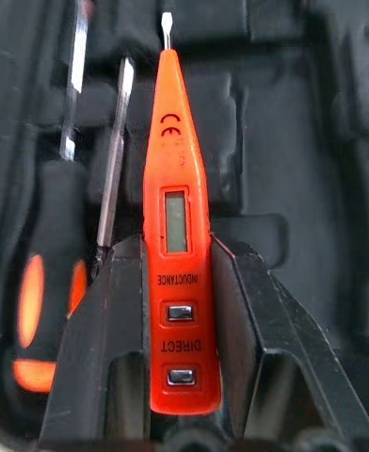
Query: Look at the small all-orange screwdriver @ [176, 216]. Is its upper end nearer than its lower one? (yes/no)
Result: no
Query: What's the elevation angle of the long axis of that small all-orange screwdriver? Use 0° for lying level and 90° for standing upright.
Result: 2 deg
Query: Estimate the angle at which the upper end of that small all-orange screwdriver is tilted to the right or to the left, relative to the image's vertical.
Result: left by 3 deg
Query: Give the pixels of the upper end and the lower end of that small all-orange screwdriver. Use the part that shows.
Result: [165, 12] and [187, 414]
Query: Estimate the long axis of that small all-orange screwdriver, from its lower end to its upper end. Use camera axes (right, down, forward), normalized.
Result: [-0.06, -0.96, 0.29]
